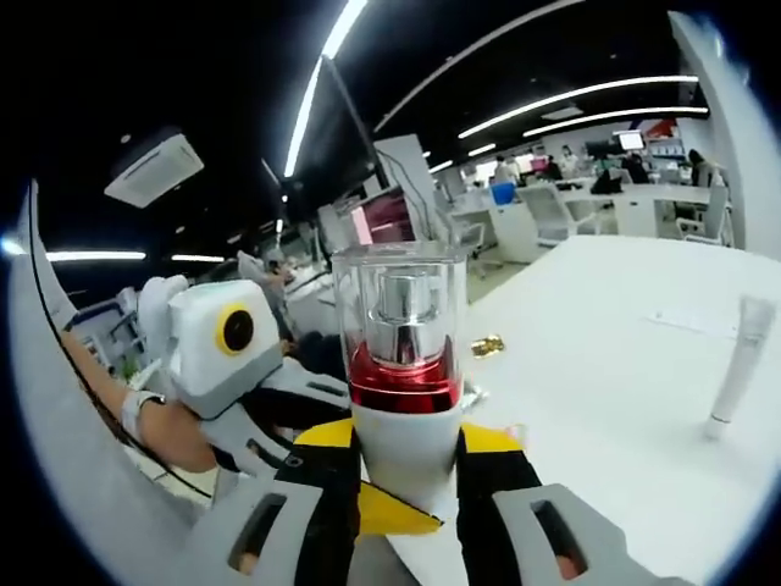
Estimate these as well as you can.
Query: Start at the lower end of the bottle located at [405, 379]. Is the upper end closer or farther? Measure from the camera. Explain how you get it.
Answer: Ends: upper [396, 243]; lower [415, 513]
Axis, lower to upper (right, down, forward): (-0.07, -0.98, -0.16)
Result: Closer.
